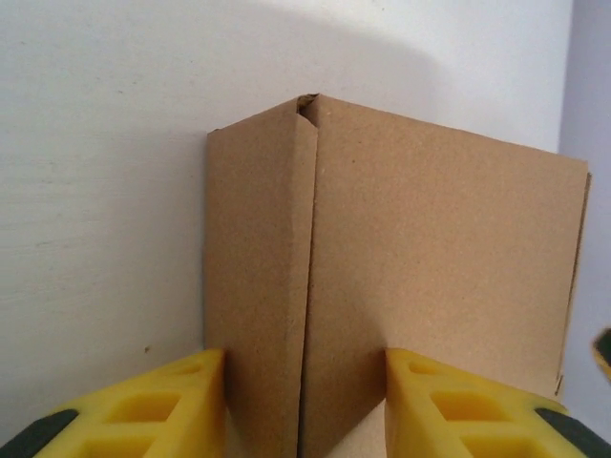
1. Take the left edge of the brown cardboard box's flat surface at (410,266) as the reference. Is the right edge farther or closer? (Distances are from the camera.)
Farther
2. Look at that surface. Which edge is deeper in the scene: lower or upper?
Lower
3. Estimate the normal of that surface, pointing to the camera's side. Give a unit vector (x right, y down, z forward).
x=0.58, y=0.12, z=-0.81
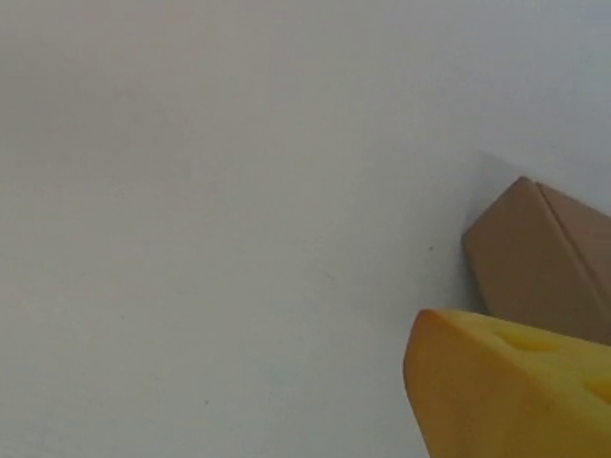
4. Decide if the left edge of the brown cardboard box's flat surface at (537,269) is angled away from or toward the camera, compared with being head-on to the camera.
Away
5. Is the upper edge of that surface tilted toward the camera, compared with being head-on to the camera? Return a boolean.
False
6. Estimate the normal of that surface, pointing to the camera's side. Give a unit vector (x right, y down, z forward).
x=-0.91, y=-0.16, z=-0.38
